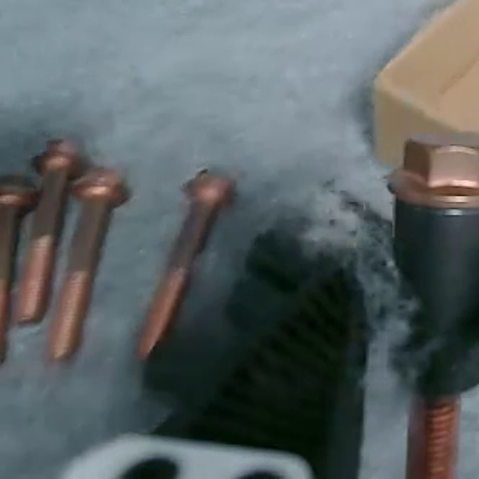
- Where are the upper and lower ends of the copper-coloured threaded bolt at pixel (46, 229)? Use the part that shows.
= (63, 140) and (29, 322)
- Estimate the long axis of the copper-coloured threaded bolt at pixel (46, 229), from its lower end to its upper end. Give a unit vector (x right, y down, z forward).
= x=-0.01, y=-0.89, z=0.46
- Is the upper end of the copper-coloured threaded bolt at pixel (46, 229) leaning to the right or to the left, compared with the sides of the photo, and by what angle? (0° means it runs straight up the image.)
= 11 degrees right
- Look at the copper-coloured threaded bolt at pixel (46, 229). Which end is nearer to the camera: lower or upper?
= Lower
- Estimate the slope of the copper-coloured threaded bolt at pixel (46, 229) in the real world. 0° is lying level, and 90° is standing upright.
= 5 degrees
